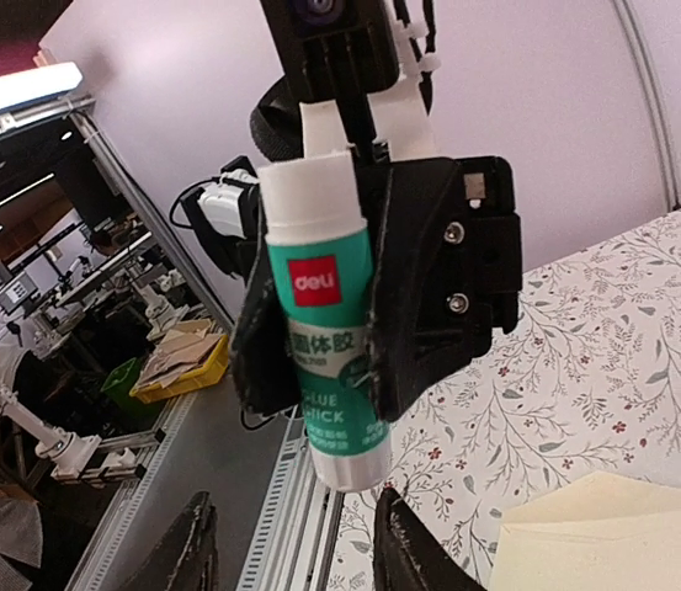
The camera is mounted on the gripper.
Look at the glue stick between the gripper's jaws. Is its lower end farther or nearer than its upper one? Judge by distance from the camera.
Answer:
farther
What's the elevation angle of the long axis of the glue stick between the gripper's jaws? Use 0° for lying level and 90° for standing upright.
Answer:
67 degrees
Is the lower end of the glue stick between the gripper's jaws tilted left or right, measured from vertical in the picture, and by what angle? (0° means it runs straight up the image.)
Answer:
8 degrees right
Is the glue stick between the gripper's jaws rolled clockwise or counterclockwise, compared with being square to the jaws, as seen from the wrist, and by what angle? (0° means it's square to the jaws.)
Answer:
8 degrees counterclockwise
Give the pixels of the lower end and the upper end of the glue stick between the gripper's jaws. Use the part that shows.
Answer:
(350, 492) and (302, 159)
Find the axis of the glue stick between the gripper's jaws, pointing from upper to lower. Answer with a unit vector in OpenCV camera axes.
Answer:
[0.13, 0.94, 0.30]
